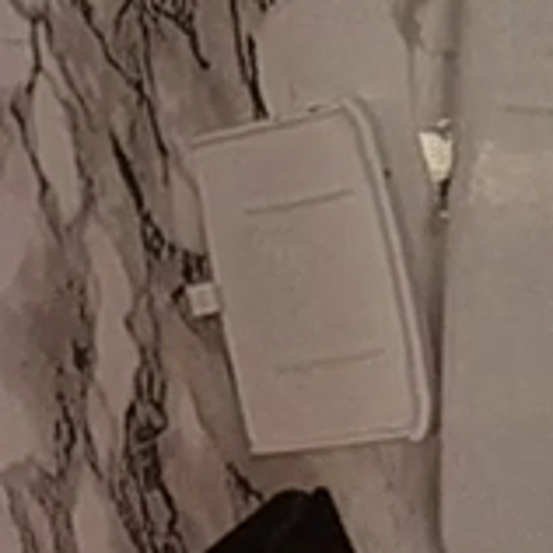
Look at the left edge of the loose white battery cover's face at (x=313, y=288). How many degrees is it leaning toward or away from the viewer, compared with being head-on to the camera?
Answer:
29° away
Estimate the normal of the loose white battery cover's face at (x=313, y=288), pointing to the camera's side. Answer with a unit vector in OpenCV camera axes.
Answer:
[-0.50, 0.08, -0.86]
